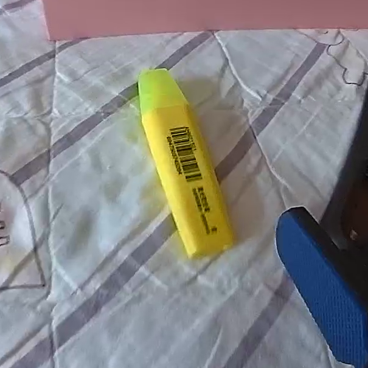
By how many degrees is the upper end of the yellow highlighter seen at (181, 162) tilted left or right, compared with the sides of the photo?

Left by 19°

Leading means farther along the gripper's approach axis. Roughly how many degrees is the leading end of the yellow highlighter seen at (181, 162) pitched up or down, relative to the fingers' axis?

Up by 36°

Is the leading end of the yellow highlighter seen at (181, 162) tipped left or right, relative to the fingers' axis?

Left

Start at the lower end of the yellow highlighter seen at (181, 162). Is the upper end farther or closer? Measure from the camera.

Farther

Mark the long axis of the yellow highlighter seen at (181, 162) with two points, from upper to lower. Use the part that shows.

(149, 69) and (212, 255)

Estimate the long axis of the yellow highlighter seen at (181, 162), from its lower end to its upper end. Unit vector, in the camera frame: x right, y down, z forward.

[-0.29, -0.88, 0.38]

